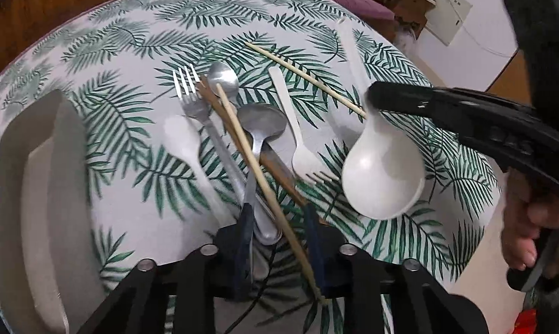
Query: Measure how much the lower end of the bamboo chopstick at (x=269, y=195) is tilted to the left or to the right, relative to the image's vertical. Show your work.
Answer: Ends: lower (x=325, y=302); upper (x=217, y=84)
Result: Right by 26 deg
